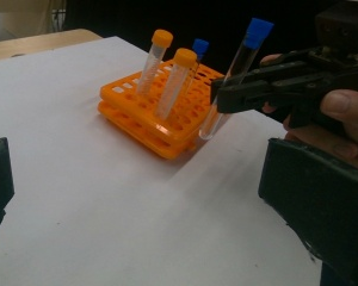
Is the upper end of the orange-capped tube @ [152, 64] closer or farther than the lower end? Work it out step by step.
Ends: upper [165, 30]; lower [140, 95]
Axis, lower to upper (right, down, forward): (0.39, -0.64, -0.66)
Result: Closer.
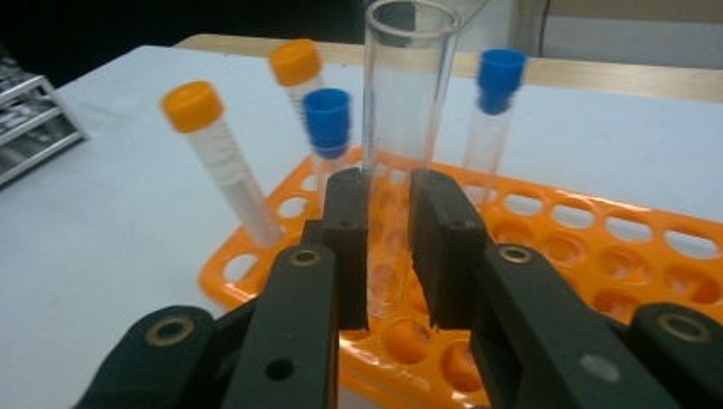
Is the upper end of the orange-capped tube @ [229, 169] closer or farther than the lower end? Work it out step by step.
Ends: upper [181, 86]; lower [273, 244]
Axis, lower to upper (right, down, forward): (-0.20, -0.70, -0.69)
Result: Closer.
